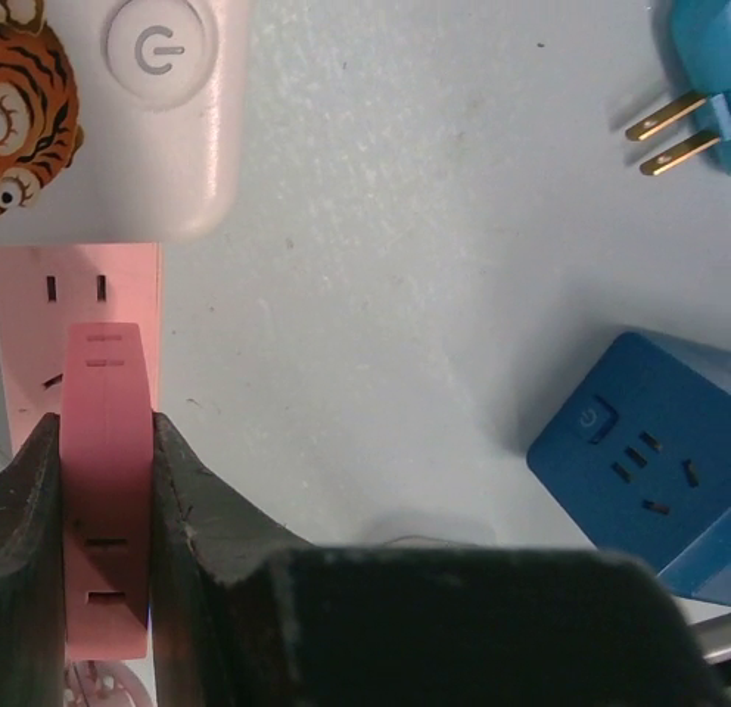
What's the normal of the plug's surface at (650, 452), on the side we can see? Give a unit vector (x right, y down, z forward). x=-0.83, y=-0.20, z=-0.53
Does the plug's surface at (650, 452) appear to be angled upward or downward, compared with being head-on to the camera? up
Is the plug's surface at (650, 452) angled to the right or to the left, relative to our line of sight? left
